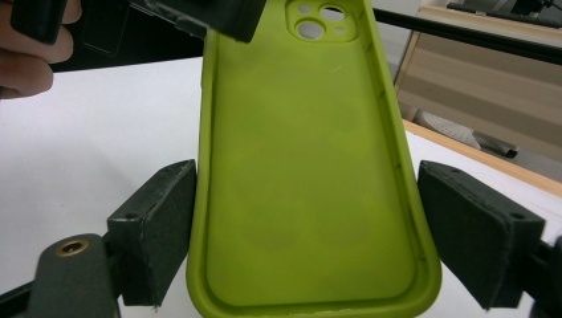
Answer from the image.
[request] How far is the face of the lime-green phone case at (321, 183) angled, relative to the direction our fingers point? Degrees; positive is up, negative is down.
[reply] 41
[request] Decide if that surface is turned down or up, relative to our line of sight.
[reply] up
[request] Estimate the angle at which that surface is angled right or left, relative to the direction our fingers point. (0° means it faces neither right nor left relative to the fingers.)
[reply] right by 4°
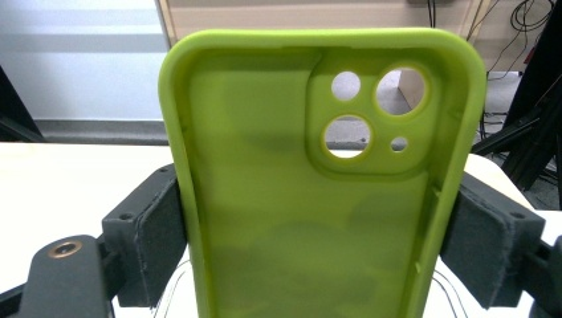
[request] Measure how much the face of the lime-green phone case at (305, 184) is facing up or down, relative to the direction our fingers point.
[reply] down by 4°
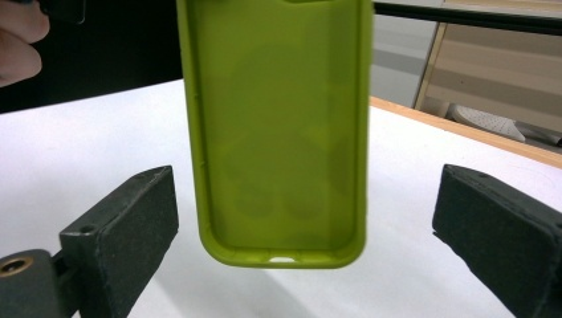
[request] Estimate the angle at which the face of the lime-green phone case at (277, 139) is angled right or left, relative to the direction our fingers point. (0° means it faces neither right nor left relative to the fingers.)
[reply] left by 7°
